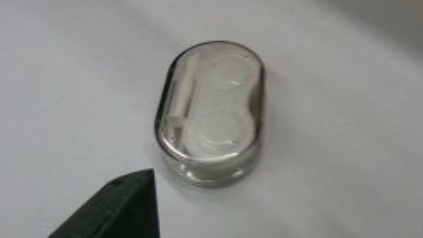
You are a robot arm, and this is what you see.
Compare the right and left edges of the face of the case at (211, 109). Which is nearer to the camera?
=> right
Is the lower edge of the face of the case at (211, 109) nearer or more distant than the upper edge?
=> nearer
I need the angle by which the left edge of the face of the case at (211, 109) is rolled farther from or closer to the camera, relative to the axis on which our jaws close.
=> 0°
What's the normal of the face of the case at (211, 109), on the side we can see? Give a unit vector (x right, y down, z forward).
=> (-0.12, -0.58, -0.81)
